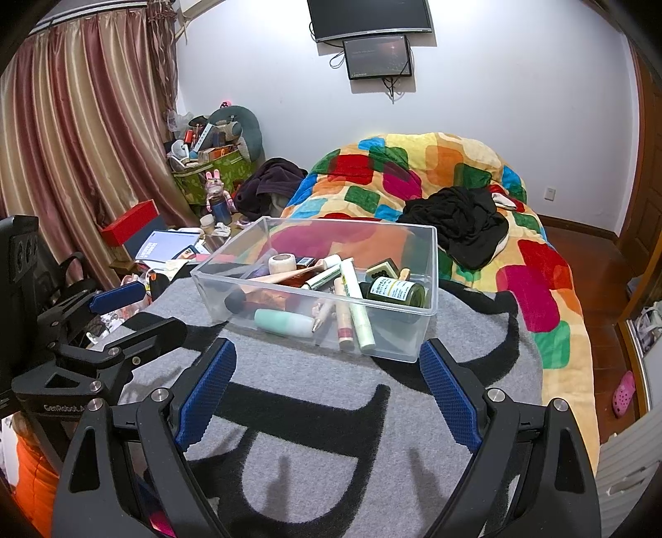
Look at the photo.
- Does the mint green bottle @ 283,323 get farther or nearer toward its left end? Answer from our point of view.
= farther
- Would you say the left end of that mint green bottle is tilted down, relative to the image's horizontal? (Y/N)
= N
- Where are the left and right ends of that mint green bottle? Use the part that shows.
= 253,317 and 313,328
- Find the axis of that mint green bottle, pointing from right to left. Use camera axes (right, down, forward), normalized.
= [-0.94, -0.06, 0.33]
